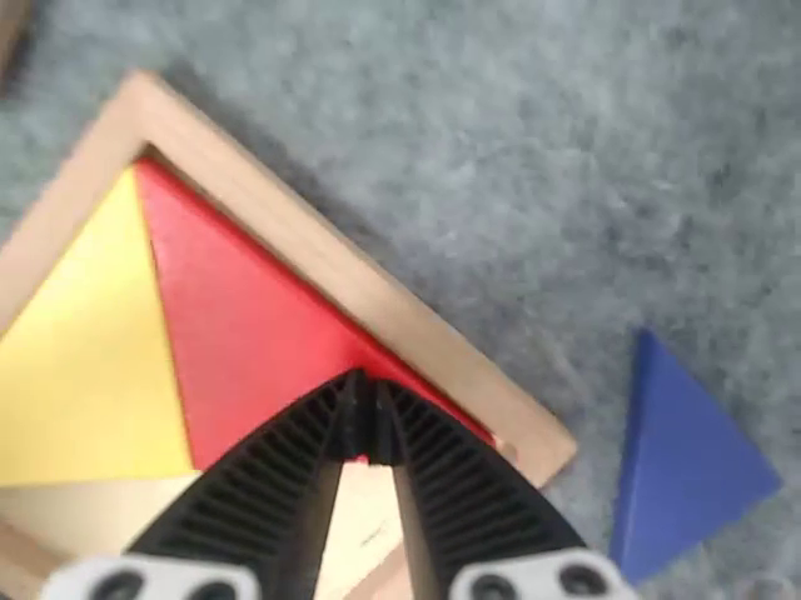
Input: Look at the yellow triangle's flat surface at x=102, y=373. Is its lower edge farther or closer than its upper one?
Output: Farther
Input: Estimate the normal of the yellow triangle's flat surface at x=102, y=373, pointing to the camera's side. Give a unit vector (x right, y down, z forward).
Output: [-0.04, 0.25, -0.97]
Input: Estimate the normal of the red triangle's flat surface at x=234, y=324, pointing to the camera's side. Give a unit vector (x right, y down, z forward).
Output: [0.01, 0.28, -0.96]
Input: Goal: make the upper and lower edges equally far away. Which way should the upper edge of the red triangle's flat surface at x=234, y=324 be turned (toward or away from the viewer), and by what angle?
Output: Turn it 19 degrees away from the viewer
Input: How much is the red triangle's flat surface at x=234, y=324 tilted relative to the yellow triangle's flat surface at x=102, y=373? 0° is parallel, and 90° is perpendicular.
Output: 3 degrees
